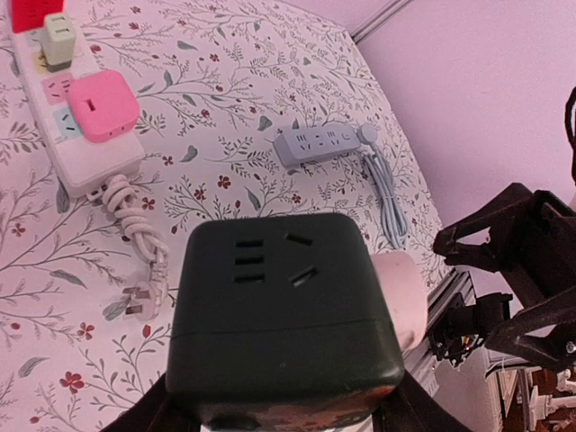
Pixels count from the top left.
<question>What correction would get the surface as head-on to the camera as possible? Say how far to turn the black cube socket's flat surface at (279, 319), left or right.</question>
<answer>Turn it 2 degrees right</answer>
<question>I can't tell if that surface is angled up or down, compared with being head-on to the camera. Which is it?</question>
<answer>Up</answer>
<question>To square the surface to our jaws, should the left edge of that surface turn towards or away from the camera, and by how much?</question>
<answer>Turn it 1 degree towards the camera</answer>
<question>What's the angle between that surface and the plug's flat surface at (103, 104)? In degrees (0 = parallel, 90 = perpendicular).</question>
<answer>45 degrees</answer>
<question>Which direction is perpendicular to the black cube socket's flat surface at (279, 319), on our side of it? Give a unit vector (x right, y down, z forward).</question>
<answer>x=-0.01, y=-0.73, z=-0.68</answer>
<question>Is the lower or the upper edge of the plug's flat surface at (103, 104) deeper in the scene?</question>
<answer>The upper edge</answer>
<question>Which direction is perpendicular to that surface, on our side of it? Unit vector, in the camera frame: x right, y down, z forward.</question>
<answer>x=0.55, y=-0.23, z=-0.81</answer>
